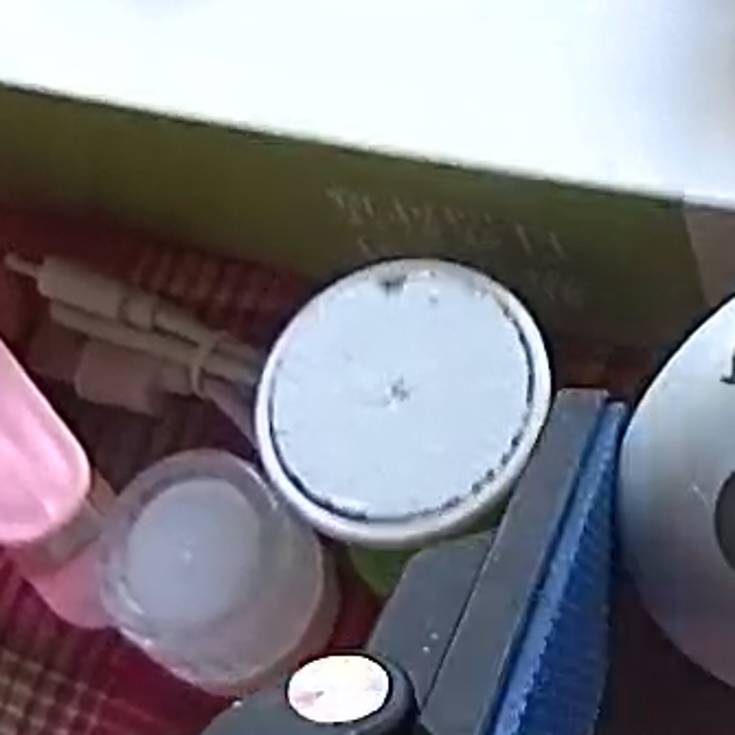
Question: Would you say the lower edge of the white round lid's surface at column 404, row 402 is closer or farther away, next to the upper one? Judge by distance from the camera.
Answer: closer

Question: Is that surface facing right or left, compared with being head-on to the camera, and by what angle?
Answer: left by 19 degrees

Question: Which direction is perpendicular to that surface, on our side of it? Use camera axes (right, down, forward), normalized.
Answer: (-0.30, -0.50, -0.81)

